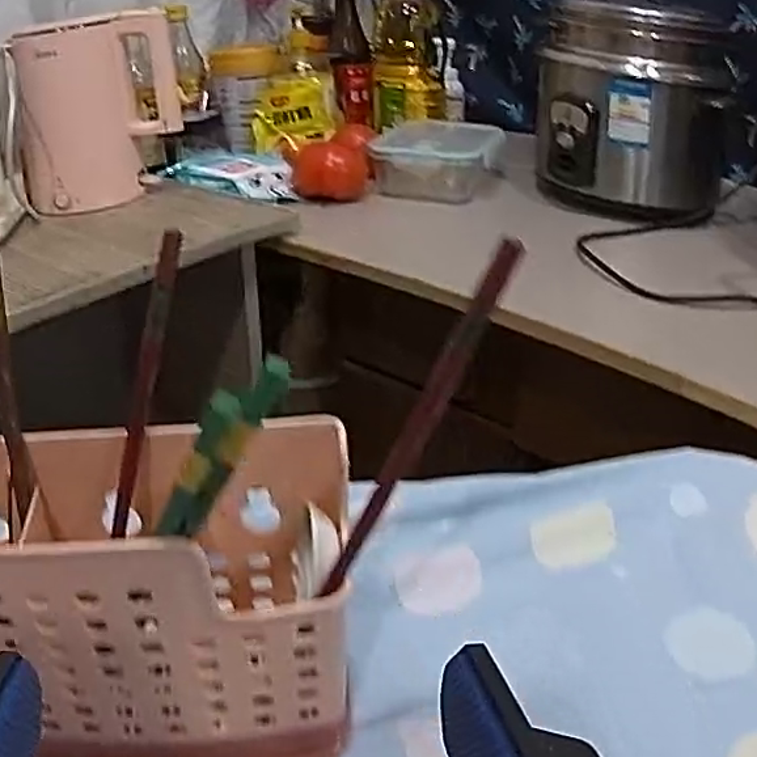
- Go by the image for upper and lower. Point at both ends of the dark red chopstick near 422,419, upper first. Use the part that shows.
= 516,239 and 323,597
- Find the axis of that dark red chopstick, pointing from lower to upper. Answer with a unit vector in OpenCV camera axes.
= x=0.42, y=-0.84, z=-0.34
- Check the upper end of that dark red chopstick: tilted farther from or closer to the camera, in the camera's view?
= Closer
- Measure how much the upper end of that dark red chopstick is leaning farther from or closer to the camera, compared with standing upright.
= 9 deg farther
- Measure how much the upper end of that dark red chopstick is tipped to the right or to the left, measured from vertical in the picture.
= 28 deg right
